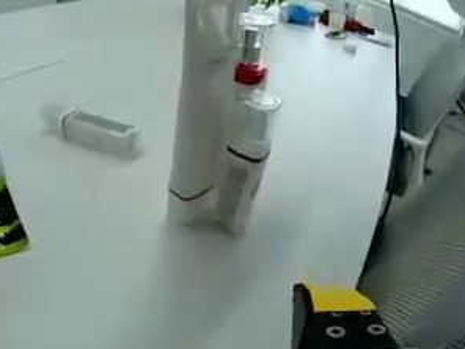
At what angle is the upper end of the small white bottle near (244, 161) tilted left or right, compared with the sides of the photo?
11 degrees right
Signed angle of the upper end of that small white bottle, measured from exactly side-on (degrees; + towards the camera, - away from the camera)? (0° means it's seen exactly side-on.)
34
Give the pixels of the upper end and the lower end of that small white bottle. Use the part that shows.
(256, 89) and (228, 232)
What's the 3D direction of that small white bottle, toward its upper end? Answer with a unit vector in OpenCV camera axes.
[0.15, -0.80, -0.58]
